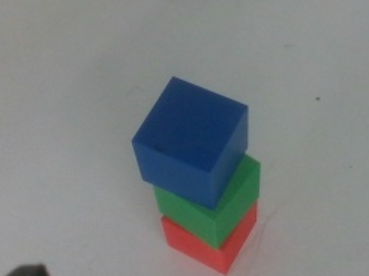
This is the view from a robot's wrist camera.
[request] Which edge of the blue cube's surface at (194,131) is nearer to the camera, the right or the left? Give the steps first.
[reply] Normal (right, down, forward): [-0.13, -0.51, -0.85]
Result: the right edge
